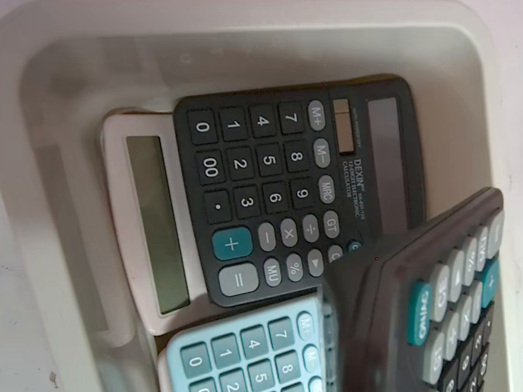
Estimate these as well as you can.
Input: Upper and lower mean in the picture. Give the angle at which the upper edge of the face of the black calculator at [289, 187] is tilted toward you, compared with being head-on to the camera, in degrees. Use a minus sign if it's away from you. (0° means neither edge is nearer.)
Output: 2
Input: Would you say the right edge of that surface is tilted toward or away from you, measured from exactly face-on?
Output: away
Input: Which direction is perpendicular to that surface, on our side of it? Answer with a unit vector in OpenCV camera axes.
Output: [0.09, 0.05, -0.99]
